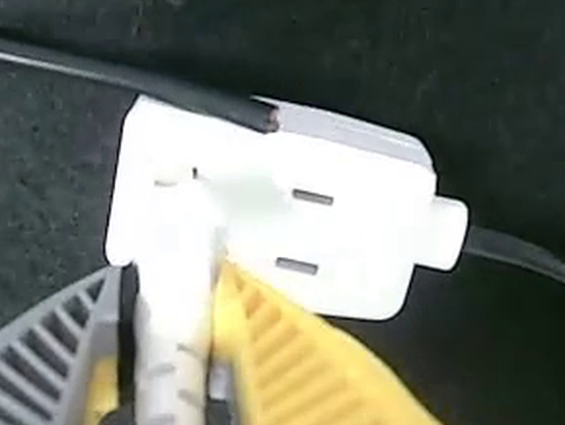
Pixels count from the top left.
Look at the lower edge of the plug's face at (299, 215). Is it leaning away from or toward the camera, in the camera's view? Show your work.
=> Normal (right, down, forward): x=0.06, y=0.32, z=-0.95
Result: Away from the camera.
